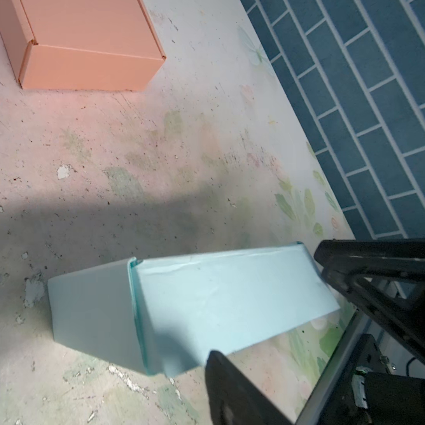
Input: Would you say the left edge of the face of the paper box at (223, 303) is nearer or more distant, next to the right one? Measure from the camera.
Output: Nearer
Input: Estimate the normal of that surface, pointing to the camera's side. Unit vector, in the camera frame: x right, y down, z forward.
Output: (0.73, -0.39, -0.56)
